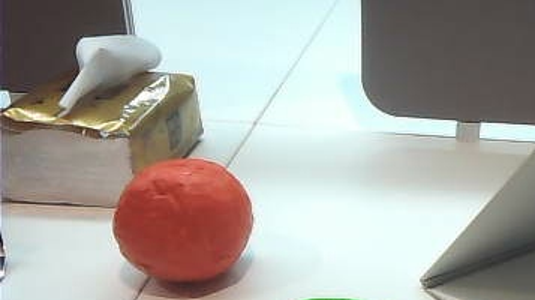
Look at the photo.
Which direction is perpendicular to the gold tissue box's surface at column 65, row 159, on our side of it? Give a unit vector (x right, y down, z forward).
[-0.25, 0.34, -0.91]
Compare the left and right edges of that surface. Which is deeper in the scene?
left
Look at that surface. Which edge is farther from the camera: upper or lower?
lower
